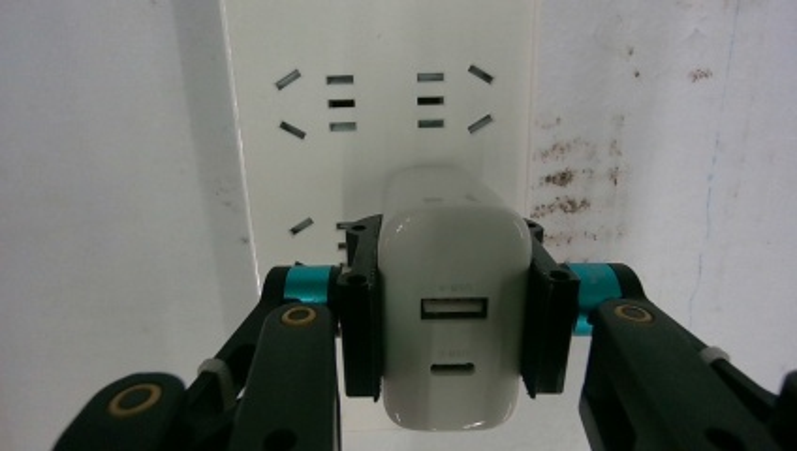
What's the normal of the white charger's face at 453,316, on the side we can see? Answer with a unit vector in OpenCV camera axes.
[0.02, 0.28, -0.96]
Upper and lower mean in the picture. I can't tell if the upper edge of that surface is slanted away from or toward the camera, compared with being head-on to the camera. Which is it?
Toward the camera.
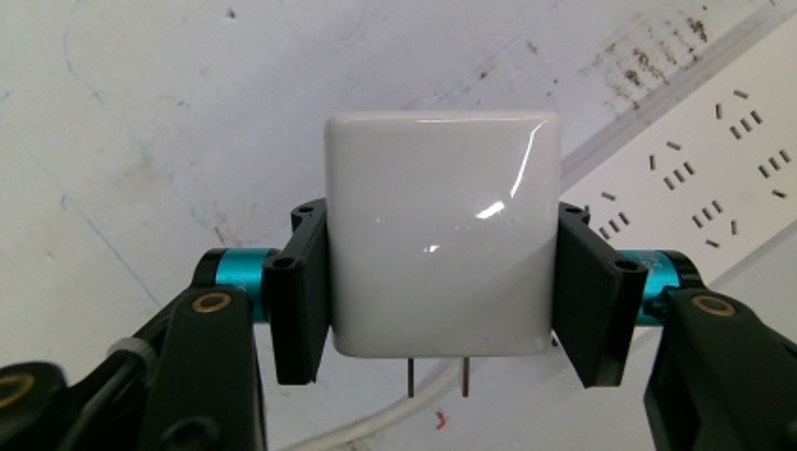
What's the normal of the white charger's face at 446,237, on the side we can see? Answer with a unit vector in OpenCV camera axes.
[-0.01, 0.16, -0.99]
